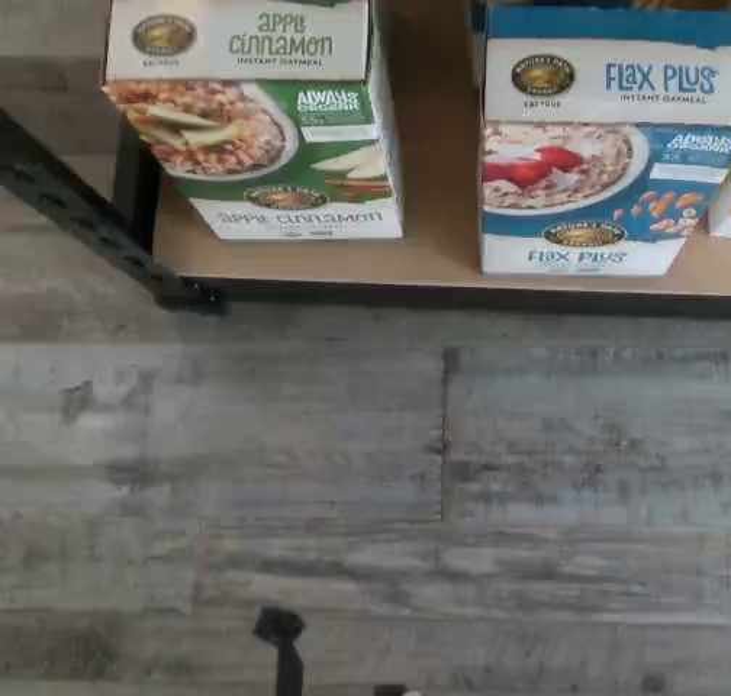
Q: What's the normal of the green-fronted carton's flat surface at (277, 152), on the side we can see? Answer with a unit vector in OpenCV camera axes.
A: [-0.02, 0.97, -0.25]
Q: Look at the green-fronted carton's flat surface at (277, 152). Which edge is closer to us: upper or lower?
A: Upper
